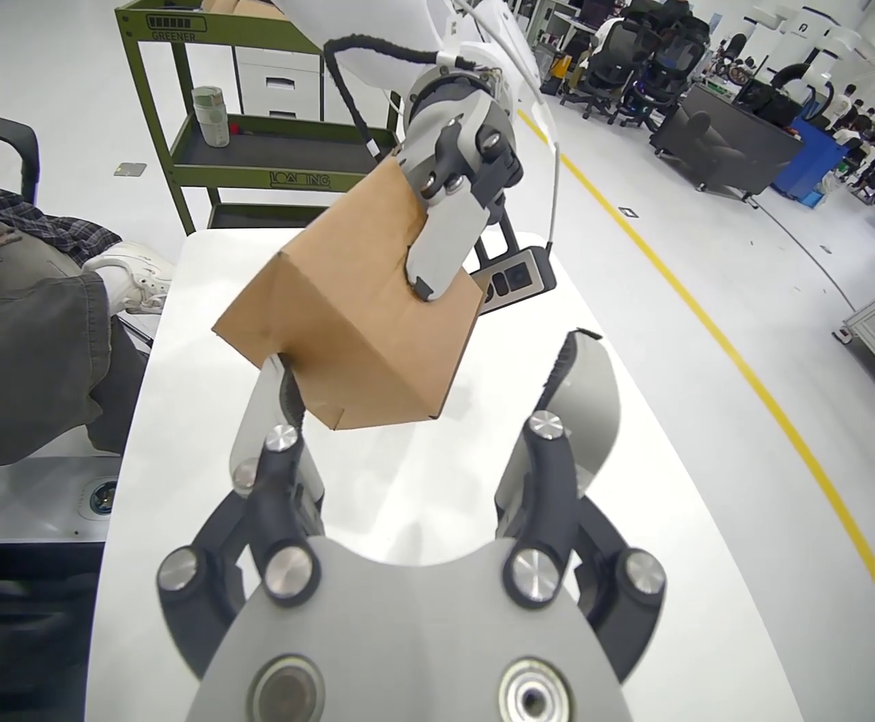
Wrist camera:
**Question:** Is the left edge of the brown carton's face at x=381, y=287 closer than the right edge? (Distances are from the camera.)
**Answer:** yep

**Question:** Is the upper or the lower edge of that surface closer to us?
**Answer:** lower

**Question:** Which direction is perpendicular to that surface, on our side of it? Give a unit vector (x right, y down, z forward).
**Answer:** (0.73, -0.16, -0.67)

